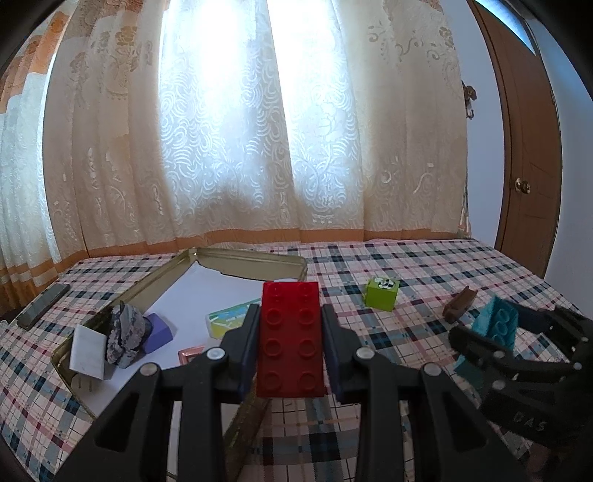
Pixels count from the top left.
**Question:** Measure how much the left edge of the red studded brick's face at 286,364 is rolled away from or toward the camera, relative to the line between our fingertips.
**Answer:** 0°

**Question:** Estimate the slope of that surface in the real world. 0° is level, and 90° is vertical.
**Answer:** 30°

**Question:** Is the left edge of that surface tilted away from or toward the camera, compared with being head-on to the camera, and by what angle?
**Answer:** 0°

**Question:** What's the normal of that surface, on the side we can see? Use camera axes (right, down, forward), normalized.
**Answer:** [0.04, -0.63, -0.78]

